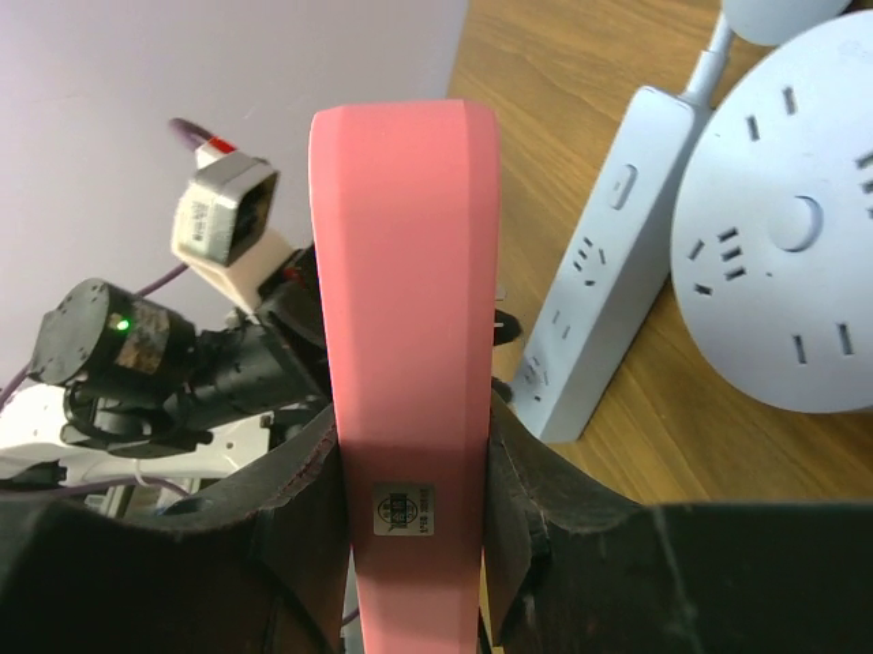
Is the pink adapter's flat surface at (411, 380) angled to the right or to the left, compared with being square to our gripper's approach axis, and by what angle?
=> 0 degrees
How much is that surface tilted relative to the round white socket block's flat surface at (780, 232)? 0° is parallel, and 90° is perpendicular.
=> 79 degrees
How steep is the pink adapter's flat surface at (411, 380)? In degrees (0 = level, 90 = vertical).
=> 77 degrees
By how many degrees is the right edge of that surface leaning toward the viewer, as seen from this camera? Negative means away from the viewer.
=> 3
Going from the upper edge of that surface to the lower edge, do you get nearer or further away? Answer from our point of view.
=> further away
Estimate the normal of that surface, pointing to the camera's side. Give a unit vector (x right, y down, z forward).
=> (-0.01, 0.44, -0.90)
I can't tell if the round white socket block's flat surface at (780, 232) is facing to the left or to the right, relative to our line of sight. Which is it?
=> left
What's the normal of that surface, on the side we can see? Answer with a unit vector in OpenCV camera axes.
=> (-0.98, -0.02, -0.22)
